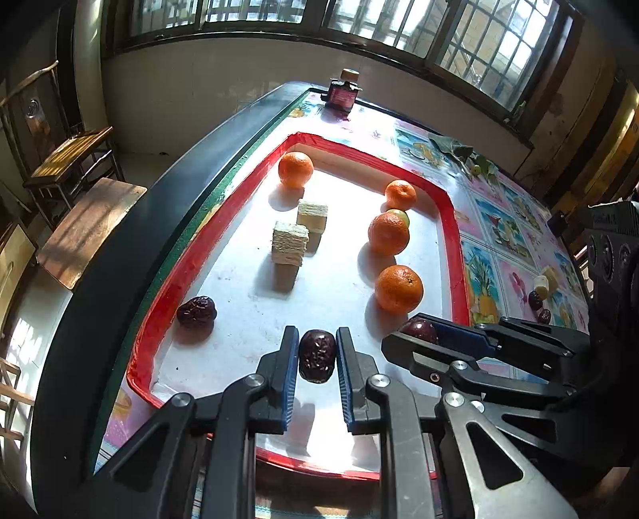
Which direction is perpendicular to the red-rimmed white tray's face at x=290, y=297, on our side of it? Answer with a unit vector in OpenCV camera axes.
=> x=0.23, y=-0.57, z=-0.79
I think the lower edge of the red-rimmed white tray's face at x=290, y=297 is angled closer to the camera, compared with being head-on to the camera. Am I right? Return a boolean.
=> True
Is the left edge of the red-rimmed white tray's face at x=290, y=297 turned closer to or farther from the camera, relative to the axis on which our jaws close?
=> Closer.
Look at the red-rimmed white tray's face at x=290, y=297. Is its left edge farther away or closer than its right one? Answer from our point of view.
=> Closer.
